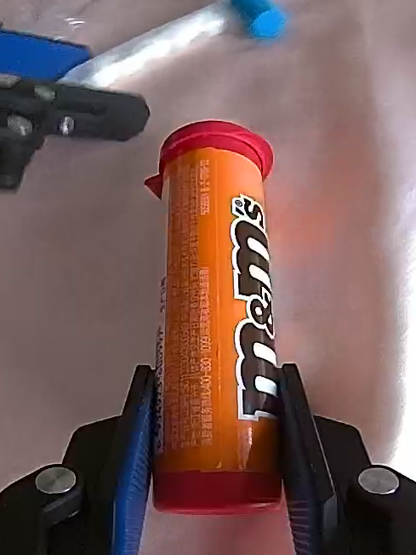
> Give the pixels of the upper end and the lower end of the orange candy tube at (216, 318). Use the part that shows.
(218, 121) and (214, 514)
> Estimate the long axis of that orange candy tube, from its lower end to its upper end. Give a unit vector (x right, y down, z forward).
[0.02, -0.88, 0.47]
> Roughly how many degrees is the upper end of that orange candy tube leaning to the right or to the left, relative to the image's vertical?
to the right by 1 degree
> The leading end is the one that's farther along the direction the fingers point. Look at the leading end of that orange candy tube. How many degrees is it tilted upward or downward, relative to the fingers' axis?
upward by 45 degrees
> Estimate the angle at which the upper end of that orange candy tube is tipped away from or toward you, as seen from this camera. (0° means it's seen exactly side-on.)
away from me by 28 degrees
